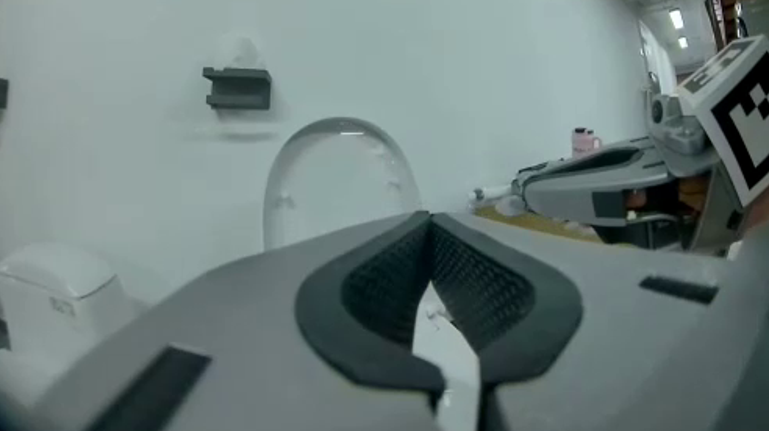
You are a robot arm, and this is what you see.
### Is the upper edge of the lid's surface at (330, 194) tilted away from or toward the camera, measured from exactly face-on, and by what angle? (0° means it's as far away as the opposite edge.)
toward by 2 deg

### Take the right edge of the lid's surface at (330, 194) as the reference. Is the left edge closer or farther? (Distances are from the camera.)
closer

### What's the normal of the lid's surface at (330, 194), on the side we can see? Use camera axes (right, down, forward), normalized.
[0.38, 0.10, -0.92]

